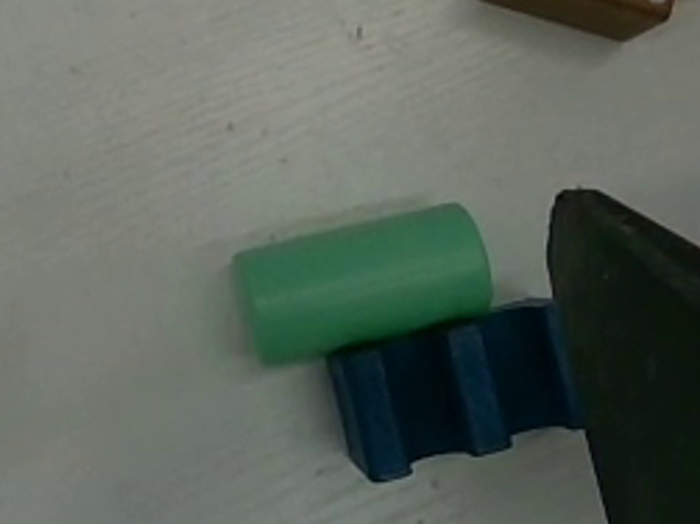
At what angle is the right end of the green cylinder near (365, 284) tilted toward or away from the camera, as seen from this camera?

10° away from the camera

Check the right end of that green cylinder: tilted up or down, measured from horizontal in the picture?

up

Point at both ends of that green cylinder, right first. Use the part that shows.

(486, 252) and (245, 315)

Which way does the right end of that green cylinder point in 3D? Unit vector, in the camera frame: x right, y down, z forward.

x=0.95, y=-0.25, z=0.16

